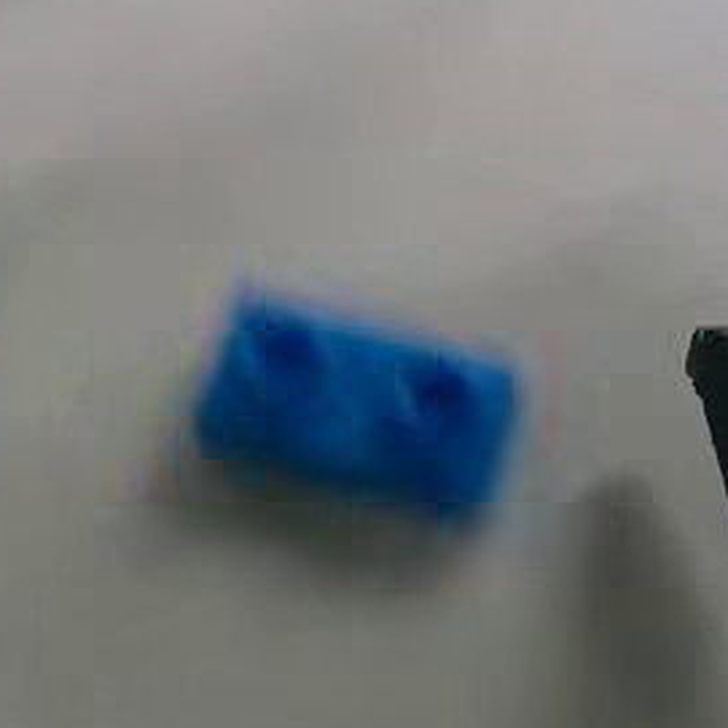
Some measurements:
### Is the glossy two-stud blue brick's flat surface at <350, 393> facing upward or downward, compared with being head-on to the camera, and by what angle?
Up by 13 degrees.

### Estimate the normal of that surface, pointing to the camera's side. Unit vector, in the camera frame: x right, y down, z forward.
(0.03, -0.24, -0.97)

